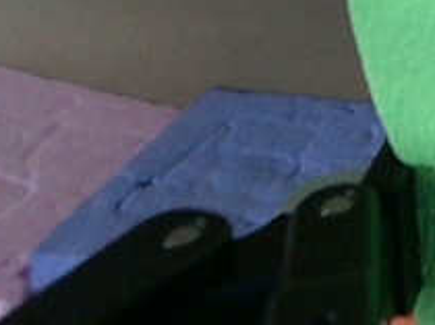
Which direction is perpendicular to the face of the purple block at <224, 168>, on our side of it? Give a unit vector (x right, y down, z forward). [-0.08, -0.87, -0.49]
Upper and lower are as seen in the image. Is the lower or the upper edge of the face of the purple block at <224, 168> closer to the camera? the lower edge
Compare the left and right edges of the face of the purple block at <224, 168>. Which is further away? the left edge
